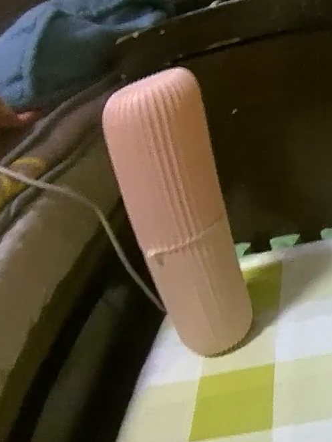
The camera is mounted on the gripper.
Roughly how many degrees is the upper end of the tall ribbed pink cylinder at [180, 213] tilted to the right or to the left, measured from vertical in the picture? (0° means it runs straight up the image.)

14 degrees left

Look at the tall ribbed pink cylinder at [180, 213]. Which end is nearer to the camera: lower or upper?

Upper

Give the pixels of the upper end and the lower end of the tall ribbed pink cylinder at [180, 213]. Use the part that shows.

[153, 74] and [223, 351]

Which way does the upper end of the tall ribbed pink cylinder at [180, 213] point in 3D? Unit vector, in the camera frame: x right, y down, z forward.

x=-0.31, y=-0.87, z=-0.38

